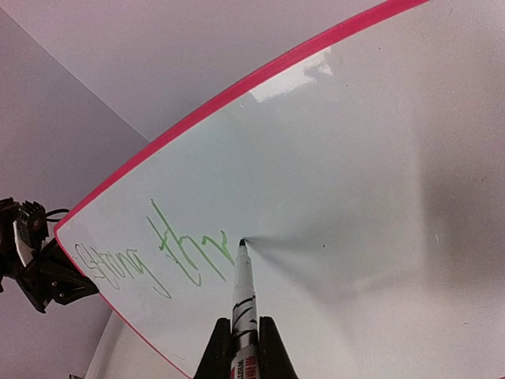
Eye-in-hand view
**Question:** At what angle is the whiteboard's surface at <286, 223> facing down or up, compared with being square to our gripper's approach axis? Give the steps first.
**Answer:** Normal (right, down, forward): x=-0.33, y=0.46, z=-0.82
Fingers: x=-0.02, y=-0.44, z=0.90
Result: 3 degrees down.

